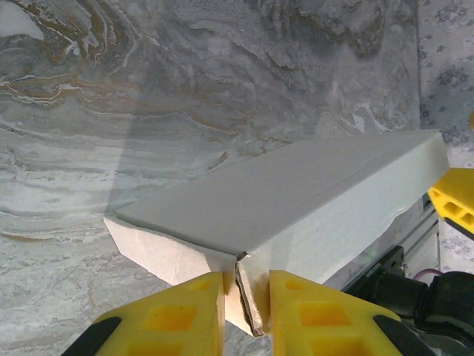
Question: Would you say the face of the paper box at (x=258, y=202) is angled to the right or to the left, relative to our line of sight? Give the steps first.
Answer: Normal (right, down, forward): (-0.21, -0.95, -0.24)
Result: Left

